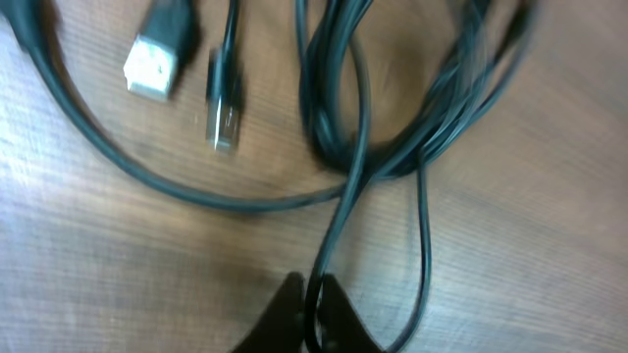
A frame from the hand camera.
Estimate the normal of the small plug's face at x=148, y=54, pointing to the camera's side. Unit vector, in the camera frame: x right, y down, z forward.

x=0.28, y=0.09, z=-0.96

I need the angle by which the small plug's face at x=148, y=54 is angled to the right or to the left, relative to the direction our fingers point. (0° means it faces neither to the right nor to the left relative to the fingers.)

17 degrees right

